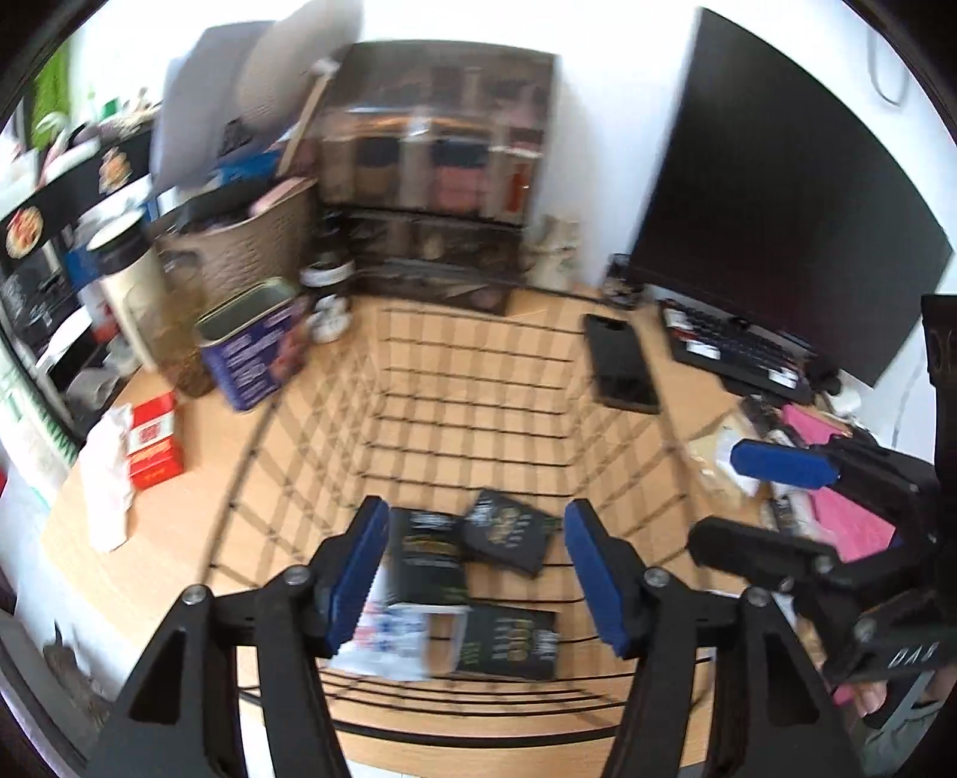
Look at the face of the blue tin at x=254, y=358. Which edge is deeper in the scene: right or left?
The right edge
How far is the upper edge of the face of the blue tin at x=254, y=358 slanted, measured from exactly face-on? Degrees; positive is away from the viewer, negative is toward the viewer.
-31
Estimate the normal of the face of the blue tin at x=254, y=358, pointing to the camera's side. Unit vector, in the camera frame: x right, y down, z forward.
x=0.80, y=0.52, z=-0.32
